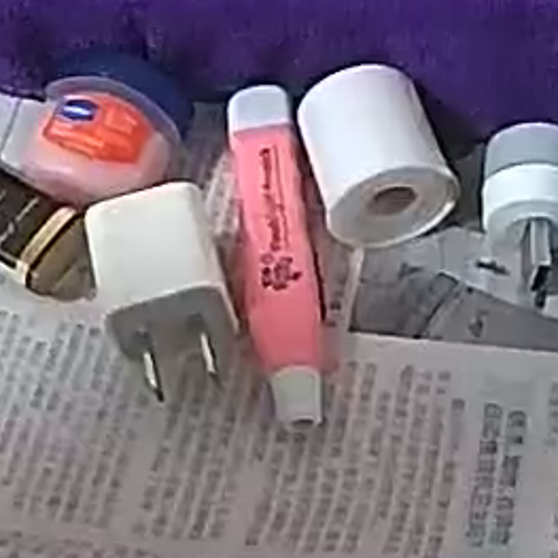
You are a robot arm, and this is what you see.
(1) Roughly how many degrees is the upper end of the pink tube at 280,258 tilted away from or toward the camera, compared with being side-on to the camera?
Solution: 31° away
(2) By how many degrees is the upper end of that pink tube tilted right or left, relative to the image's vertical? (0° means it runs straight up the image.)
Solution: 8° left
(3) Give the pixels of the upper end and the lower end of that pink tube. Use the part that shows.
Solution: 257,88 and 305,427
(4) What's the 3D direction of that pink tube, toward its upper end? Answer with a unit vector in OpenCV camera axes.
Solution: (-0.11, -0.86, 0.49)
